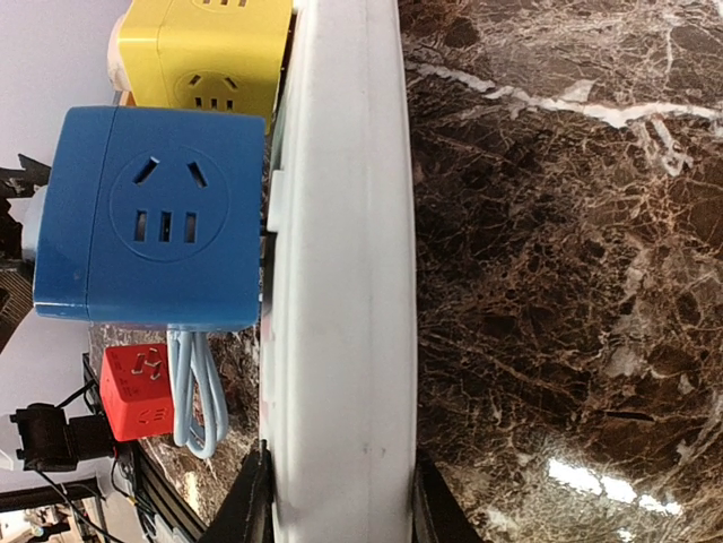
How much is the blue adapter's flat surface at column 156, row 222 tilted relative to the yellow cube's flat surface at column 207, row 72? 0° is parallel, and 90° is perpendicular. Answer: 83°
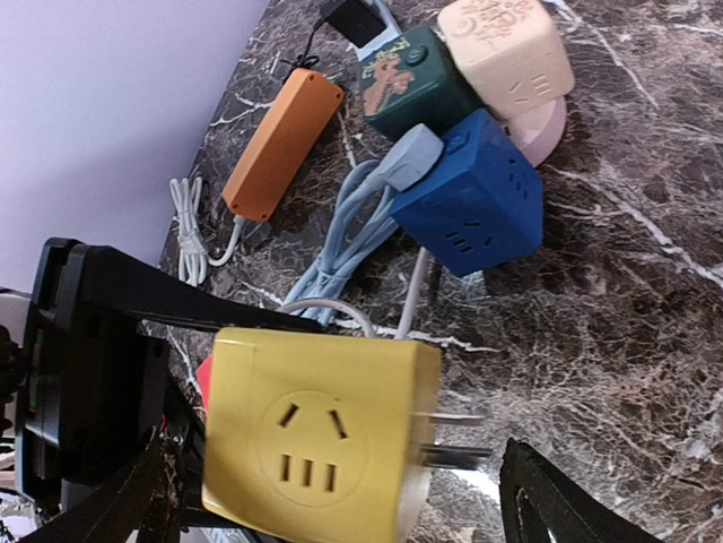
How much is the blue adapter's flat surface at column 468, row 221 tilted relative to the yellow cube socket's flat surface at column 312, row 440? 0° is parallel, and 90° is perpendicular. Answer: 65°
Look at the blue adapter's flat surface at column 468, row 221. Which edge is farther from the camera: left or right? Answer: Left
